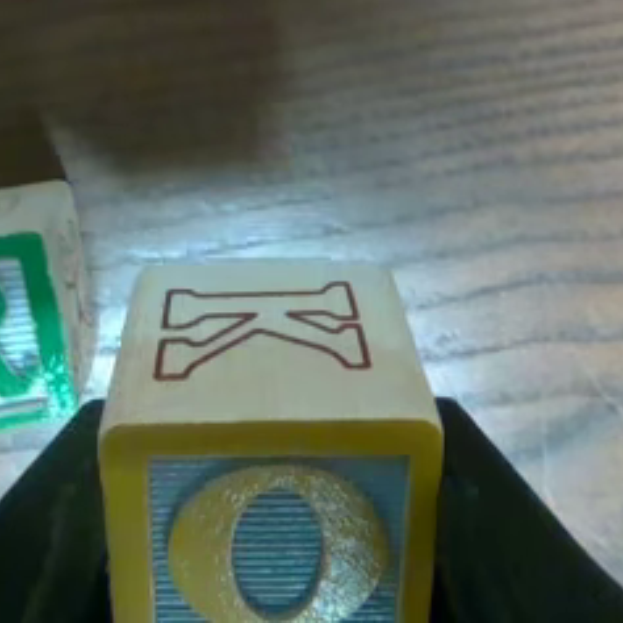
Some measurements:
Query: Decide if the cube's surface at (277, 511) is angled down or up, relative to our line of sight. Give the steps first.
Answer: Normal (right, down, forward): (0.11, 0.45, -0.89)
Result: Down
